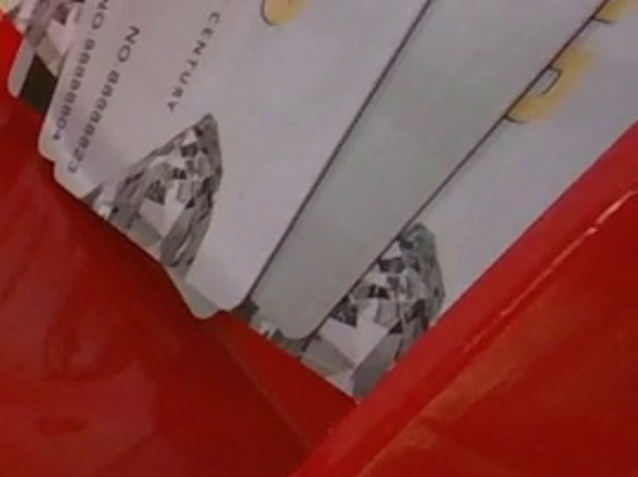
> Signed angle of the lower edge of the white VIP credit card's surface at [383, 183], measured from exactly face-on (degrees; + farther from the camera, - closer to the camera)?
-6
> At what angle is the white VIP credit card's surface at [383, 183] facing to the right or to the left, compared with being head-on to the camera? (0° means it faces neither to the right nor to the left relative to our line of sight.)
left by 35°
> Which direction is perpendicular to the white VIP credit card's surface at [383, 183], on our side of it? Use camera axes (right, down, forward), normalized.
x=-0.60, y=-0.06, z=-0.80
